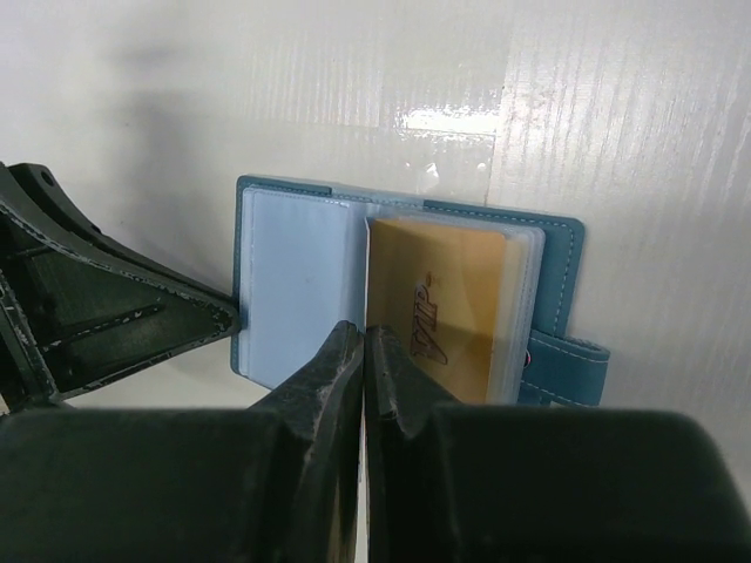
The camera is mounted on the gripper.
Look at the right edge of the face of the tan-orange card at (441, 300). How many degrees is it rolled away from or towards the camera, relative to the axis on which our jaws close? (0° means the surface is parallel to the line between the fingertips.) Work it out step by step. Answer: Normal (right, down, forward): x=-0.52, y=0.14, z=-0.84
Line between the fingertips: x=1.00, y=0.01, z=0.01
Result: 32 degrees towards.
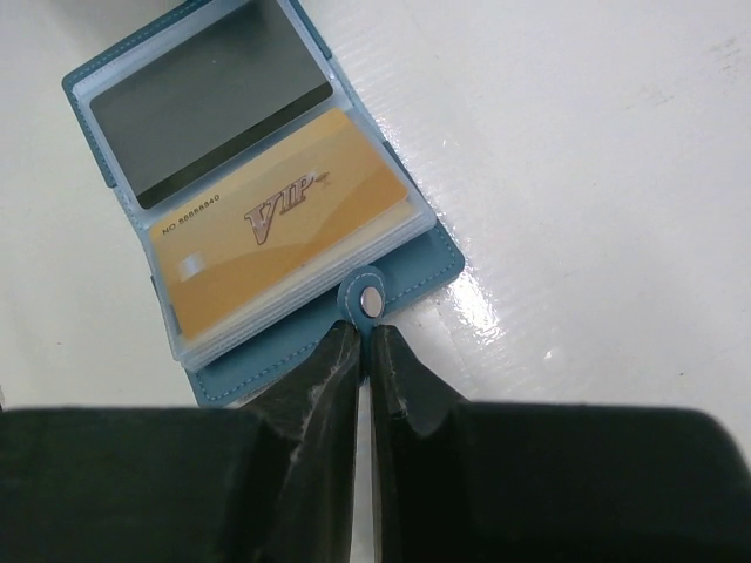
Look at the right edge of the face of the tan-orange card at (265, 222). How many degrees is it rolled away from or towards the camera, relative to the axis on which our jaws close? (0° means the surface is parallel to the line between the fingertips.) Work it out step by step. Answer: Normal (right, down, forward): x=-0.20, y=-0.31, z=-0.93
Line between the fingertips: x=1.00, y=0.01, z=0.00
Result: 12 degrees towards.
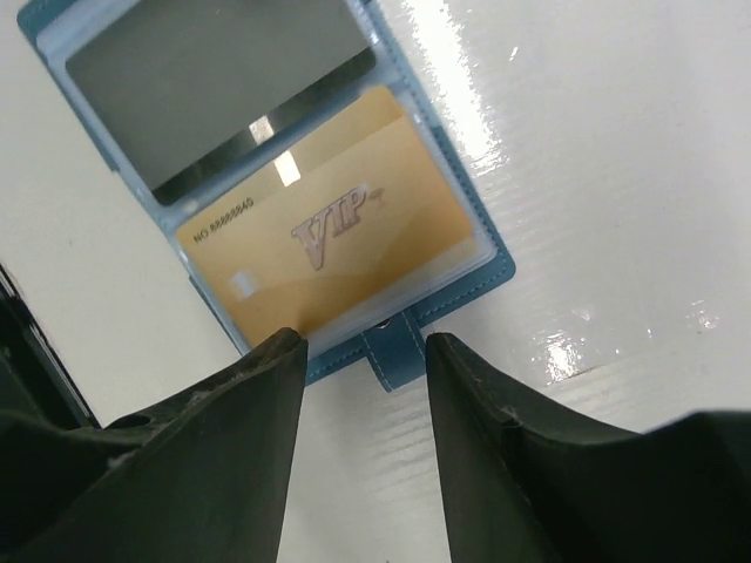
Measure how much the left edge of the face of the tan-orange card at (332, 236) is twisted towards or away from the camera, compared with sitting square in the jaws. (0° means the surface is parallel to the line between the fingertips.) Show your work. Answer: Normal (right, down, forward): x=-0.03, y=0.29, z=-0.96
Line between the fingertips: x=1.00, y=0.01, z=0.00
Result: 2 degrees away.
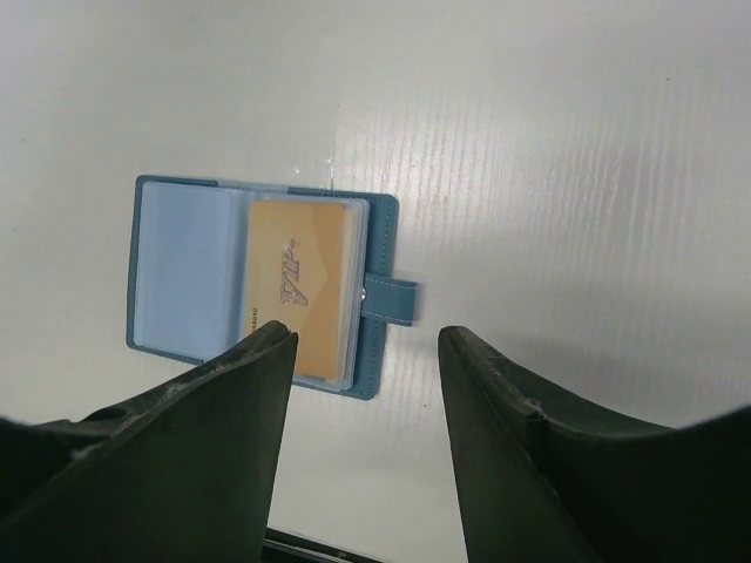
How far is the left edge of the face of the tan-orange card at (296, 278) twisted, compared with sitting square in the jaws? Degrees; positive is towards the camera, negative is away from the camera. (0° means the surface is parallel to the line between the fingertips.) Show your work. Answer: Normal (right, down, forward): x=-0.31, y=0.06, z=-0.95
Line between the fingertips: x=1.00, y=0.01, z=0.01
Result: -19
